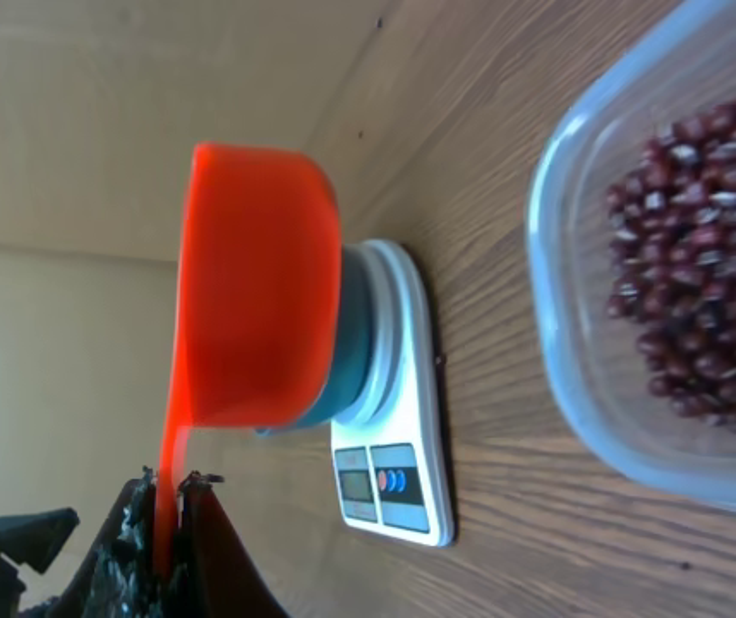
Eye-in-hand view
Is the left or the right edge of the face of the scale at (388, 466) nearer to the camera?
right

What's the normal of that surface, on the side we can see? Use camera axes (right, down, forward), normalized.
(-0.89, 0.03, -0.45)

